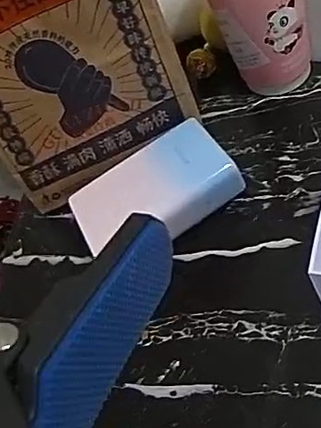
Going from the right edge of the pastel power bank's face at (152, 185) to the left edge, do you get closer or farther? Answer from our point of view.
Farther.
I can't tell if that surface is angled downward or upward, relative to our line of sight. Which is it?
Up.
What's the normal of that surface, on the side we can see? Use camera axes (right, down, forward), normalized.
[-0.38, -0.54, -0.75]
